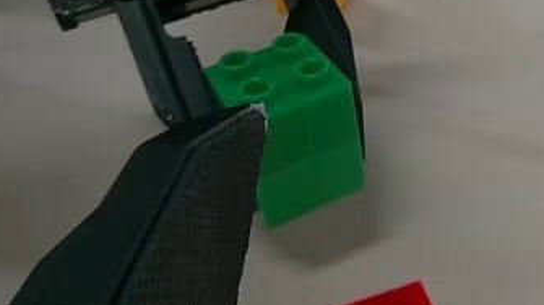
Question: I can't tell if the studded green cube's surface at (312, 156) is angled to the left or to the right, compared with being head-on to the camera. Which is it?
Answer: to the right

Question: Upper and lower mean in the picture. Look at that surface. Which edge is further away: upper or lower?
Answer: the lower edge

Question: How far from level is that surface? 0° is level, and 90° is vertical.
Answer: 89 degrees

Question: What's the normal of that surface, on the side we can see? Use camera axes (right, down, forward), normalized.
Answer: x=0.40, y=0.63, z=-0.67

